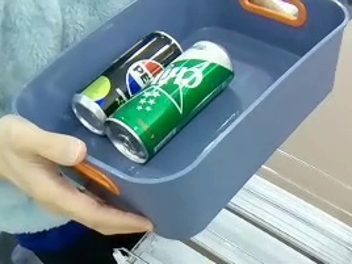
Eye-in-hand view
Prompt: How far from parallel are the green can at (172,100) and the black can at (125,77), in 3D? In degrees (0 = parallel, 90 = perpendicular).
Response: 4°

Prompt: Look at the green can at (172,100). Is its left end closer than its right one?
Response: Yes

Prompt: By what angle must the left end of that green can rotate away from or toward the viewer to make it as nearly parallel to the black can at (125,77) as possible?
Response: Turn it away from the viewer by 4°

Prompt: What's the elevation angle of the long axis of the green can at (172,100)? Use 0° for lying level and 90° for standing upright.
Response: 1°

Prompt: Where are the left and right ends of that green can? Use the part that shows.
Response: (119,151) and (225,51)

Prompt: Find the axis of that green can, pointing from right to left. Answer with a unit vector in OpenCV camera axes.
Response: (-0.63, 0.65, -0.43)

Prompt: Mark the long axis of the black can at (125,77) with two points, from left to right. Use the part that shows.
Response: (80,120) and (172,36)

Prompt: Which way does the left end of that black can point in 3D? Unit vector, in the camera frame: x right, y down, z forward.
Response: (-0.65, 0.67, -0.37)

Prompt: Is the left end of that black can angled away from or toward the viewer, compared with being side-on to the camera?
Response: Toward

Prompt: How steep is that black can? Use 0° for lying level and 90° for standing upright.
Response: 4°

